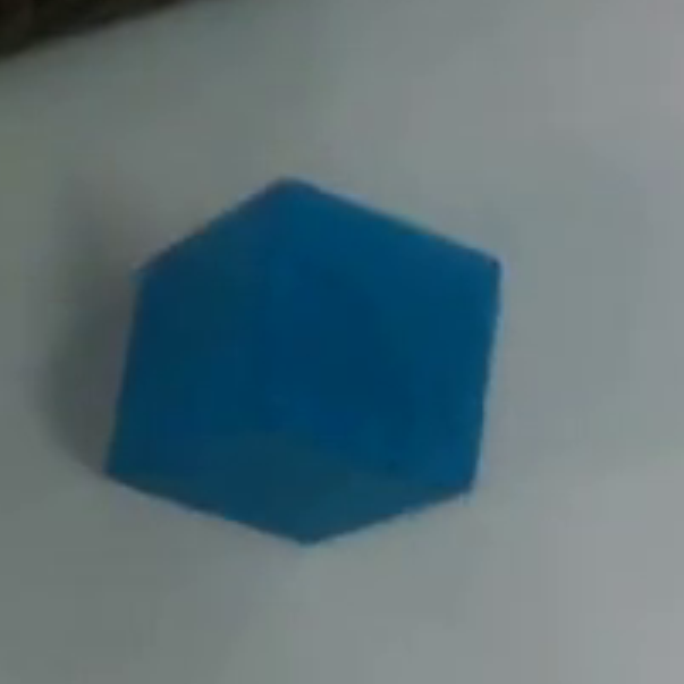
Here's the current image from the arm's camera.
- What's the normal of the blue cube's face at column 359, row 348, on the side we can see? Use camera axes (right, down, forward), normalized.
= x=0.57, y=-0.29, z=-0.77
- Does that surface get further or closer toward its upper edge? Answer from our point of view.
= Further.
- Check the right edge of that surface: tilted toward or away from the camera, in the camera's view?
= Away from the camera.
